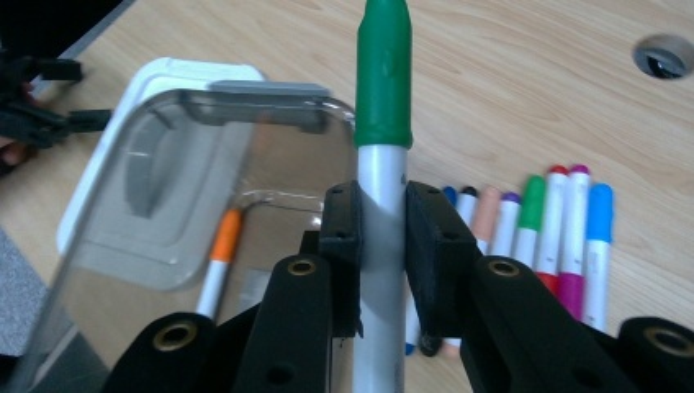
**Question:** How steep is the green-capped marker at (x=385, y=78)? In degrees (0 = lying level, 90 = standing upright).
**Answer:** 16°

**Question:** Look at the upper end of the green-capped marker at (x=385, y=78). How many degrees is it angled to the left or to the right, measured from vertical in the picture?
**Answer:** 2° right

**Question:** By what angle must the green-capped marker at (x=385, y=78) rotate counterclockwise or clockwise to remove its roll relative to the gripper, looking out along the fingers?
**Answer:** turn it 3° CCW

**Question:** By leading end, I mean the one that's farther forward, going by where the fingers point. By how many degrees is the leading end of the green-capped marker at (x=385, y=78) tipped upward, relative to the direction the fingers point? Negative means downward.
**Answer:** 70

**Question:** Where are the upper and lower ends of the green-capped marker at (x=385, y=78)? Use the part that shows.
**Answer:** (x=388, y=0) and (x=382, y=147)

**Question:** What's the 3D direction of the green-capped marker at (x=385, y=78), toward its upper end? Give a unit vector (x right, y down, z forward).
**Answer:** x=0.05, y=-1.00, z=0.04

